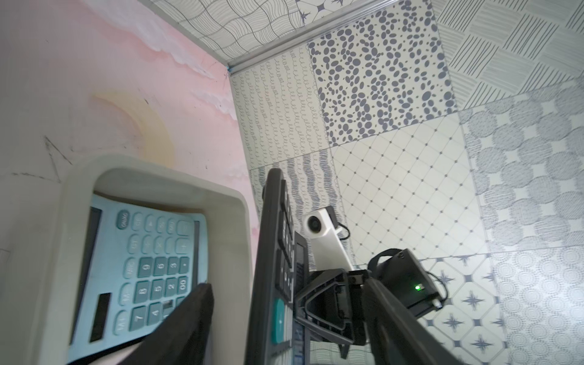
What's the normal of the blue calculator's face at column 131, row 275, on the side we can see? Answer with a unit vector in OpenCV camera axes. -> x=0.93, y=-0.20, z=-0.31
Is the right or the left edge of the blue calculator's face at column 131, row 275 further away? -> the right edge
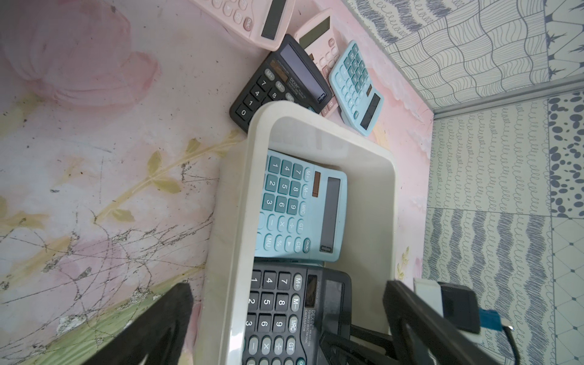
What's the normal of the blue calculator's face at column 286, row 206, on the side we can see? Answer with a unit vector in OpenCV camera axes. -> x=0.52, y=-0.05, z=-0.85
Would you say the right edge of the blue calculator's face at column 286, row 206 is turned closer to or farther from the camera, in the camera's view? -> farther from the camera
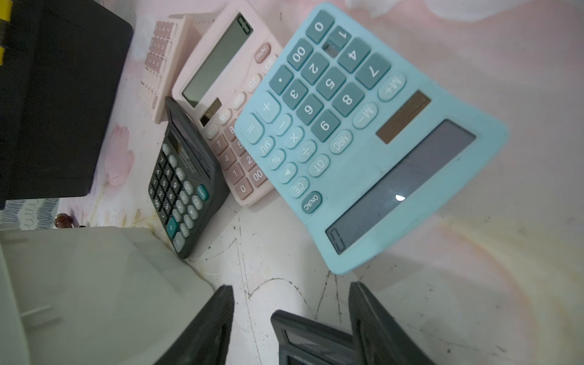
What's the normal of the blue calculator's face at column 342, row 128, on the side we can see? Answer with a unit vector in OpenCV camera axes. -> x=-0.42, y=0.02, z=-0.91
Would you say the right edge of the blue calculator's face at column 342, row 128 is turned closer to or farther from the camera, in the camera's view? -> closer to the camera
